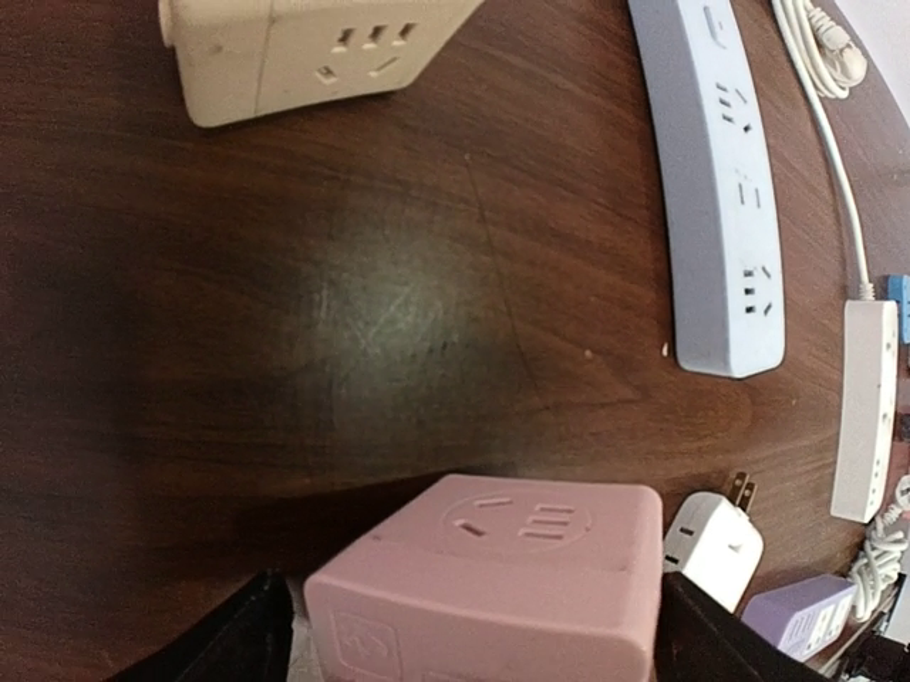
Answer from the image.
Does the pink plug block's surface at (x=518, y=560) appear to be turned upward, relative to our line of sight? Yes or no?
Yes
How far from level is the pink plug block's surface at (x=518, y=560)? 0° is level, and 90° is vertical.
86°
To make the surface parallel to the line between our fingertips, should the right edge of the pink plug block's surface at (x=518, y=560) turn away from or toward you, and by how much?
Turn it 2° away from me
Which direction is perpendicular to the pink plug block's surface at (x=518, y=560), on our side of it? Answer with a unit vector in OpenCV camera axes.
[-0.03, -0.99, -0.12]
